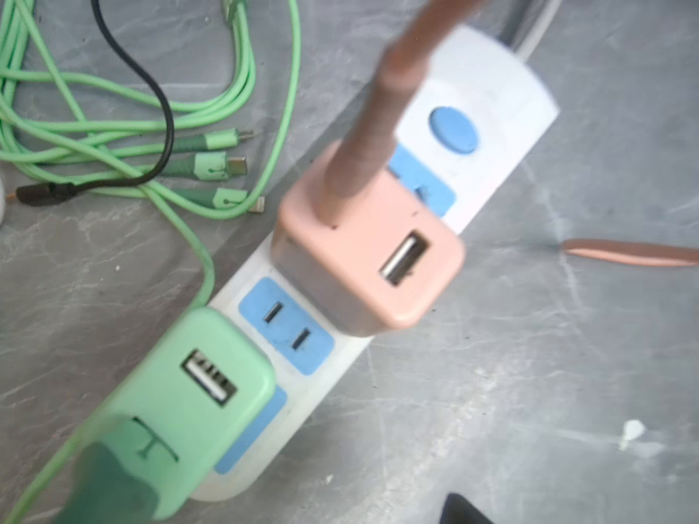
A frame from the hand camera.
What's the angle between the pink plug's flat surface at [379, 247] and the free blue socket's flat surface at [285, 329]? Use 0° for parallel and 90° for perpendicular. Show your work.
Normal (right, down, forward): [0.19, -0.16, -0.97]
Other normal: [0.18, -0.23, -0.96]
Result: 4°.

